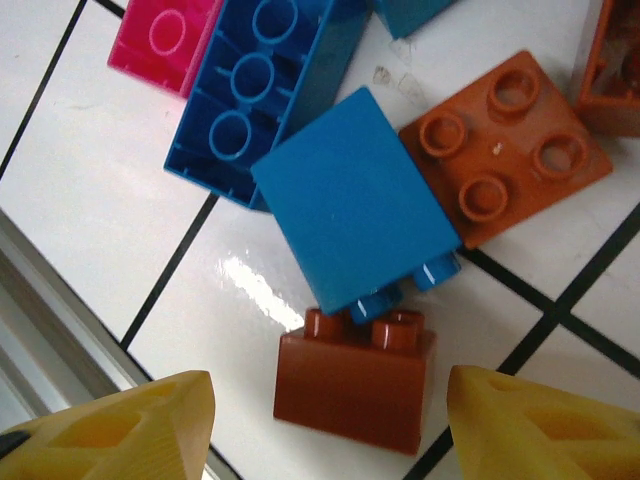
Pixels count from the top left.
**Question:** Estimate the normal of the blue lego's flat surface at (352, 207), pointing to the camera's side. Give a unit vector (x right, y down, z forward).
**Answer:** (-0.29, -0.05, -0.96)

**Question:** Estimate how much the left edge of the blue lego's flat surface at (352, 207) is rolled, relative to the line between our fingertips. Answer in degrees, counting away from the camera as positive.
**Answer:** 16

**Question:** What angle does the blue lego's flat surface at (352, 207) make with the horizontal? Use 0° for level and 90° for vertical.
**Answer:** 4°.

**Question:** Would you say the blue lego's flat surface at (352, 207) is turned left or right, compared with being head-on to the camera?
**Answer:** Left.

